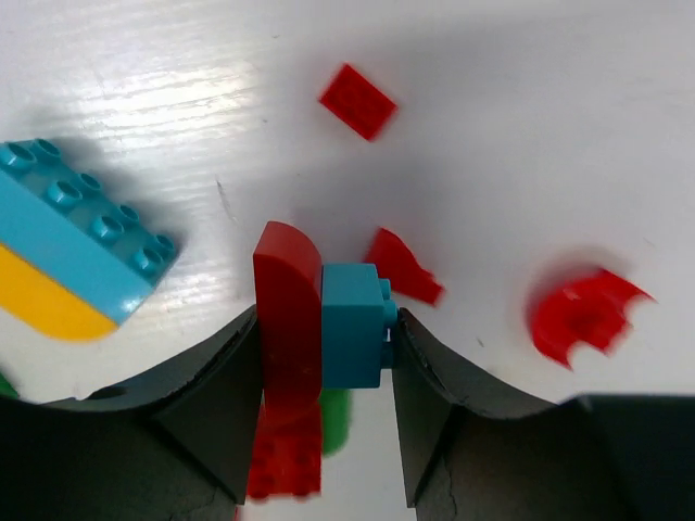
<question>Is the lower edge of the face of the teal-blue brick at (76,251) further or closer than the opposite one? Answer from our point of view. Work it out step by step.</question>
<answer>Normal (right, down, forward): (0.19, 0.25, -0.95)
Result: Further</answer>
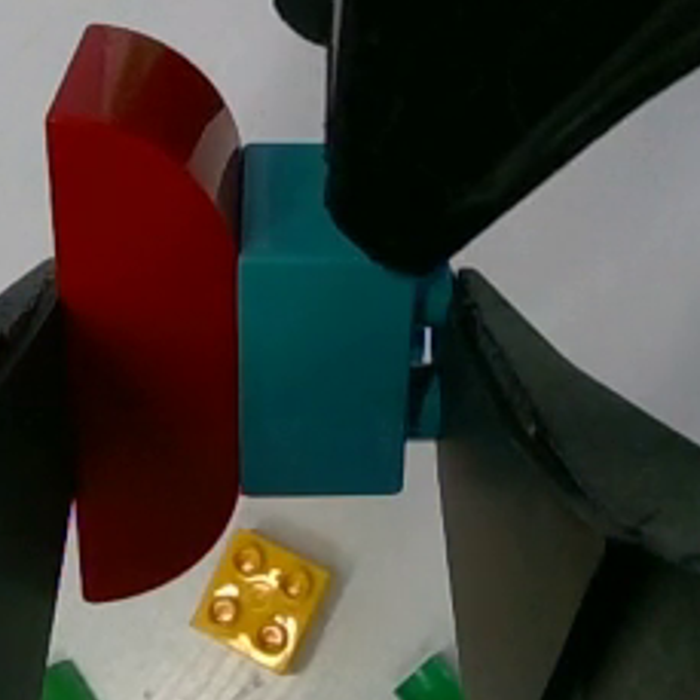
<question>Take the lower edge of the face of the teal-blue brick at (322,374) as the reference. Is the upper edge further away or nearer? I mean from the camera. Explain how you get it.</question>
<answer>Normal (right, down, forward): (0.06, 0.53, -0.84)
Result: Nearer</answer>
